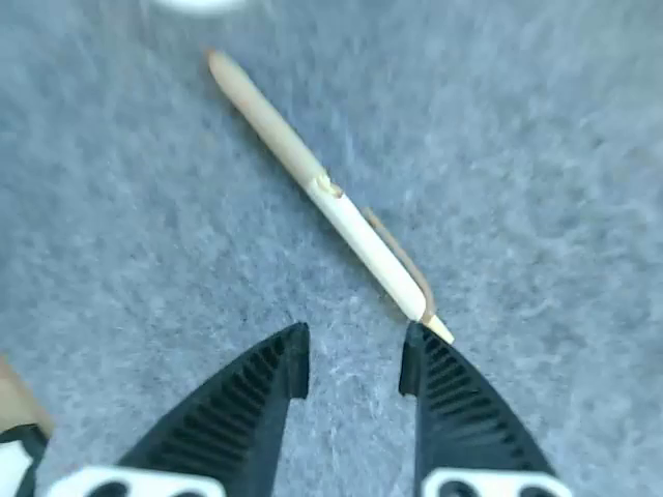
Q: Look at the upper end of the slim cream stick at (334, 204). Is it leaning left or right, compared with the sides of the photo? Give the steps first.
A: Ends: upper (210, 52); lower (449, 344)
Result: left
